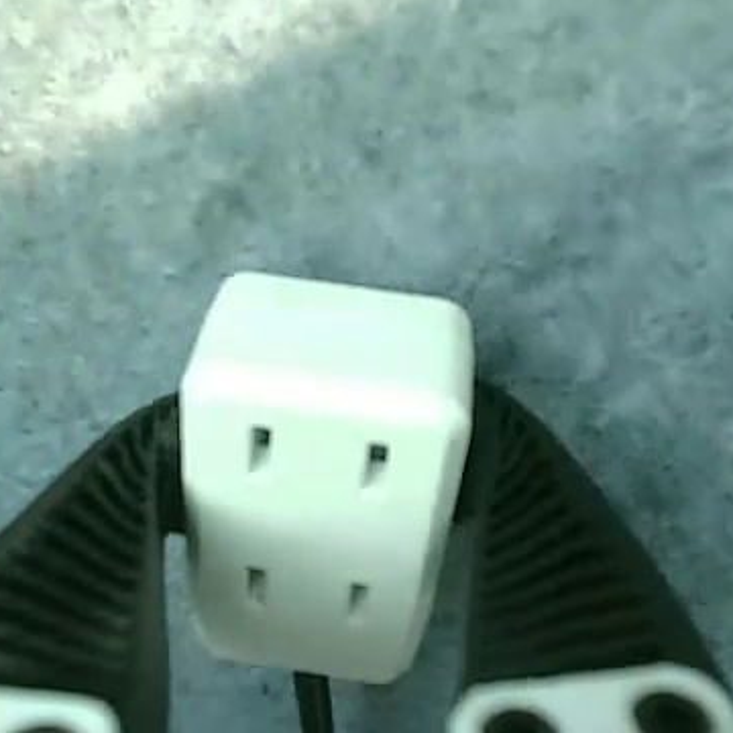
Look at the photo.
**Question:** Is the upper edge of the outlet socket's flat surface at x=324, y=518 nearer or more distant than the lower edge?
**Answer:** Nearer.

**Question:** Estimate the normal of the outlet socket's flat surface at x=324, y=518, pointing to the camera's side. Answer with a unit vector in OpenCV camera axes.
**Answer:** [-0.10, 0.58, -0.81]

